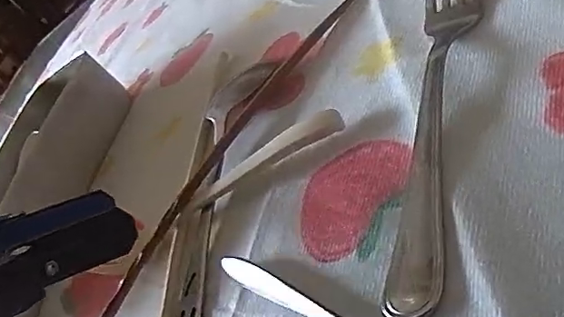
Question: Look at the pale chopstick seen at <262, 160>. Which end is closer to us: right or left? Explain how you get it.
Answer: Ends: left <188, 210>; right <338, 112>
Axis, right to left (right, down, forward): (-0.76, 0.46, 0.46)
Result: Right

